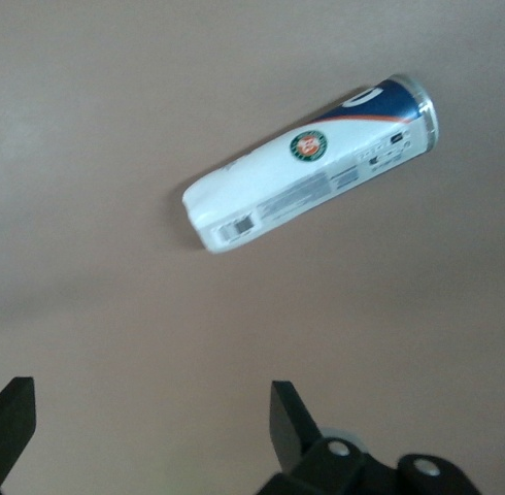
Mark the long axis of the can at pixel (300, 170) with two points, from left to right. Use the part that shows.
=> (194, 228) and (430, 99)
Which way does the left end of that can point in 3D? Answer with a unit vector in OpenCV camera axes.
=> [-0.88, 0.47, 0.00]
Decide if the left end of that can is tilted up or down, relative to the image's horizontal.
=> Down
